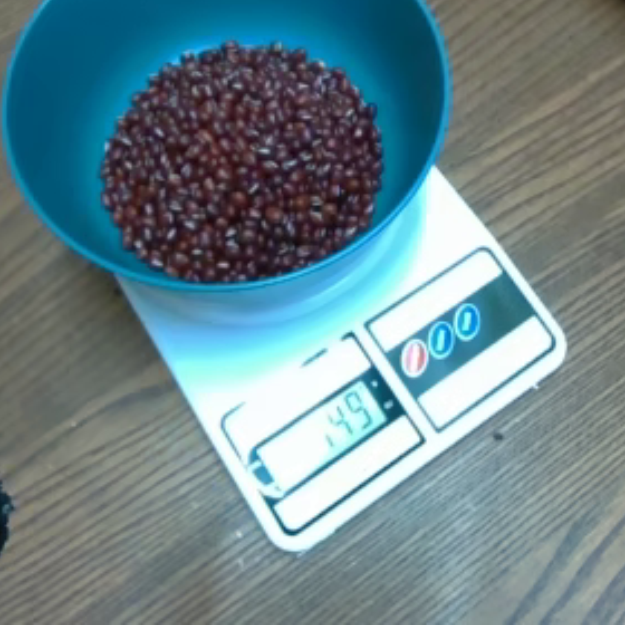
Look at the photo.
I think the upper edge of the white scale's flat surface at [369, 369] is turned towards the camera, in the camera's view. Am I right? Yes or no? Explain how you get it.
Normal (right, down, forward): [0.01, -0.21, -0.98]
Result: No.
